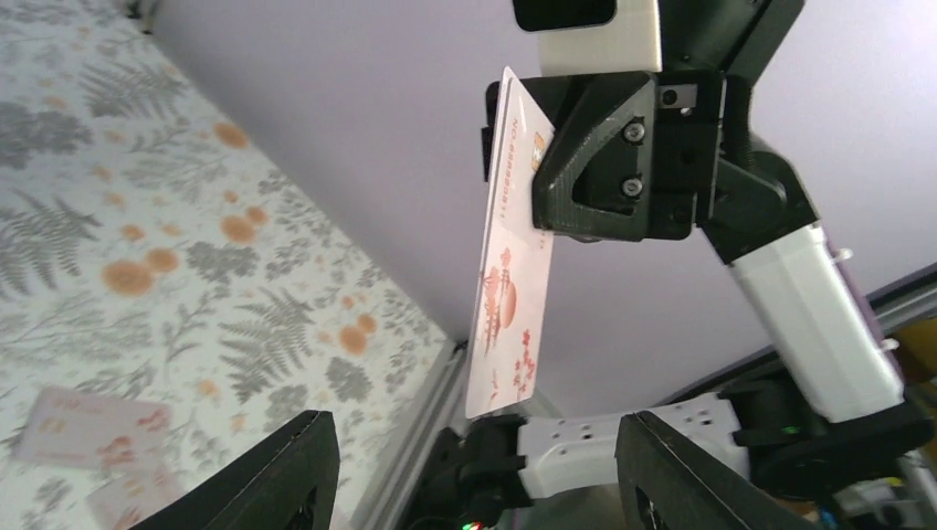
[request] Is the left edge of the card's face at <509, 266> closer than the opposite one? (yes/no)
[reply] Yes
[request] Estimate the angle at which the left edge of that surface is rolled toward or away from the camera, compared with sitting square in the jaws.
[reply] Toward by 65 degrees
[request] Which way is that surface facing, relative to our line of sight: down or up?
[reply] Down
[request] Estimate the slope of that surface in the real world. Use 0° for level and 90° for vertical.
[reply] 40 degrees
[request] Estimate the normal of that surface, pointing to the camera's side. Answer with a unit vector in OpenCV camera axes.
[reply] x=0.89, y=0.08, z=-0.44
